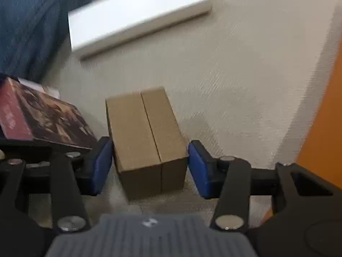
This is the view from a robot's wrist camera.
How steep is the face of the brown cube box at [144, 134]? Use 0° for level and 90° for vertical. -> 13 deg
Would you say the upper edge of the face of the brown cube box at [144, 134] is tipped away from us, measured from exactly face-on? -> yes
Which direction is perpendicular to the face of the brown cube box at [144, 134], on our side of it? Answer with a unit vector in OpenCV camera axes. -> [0.01, -0.55, -0.84]
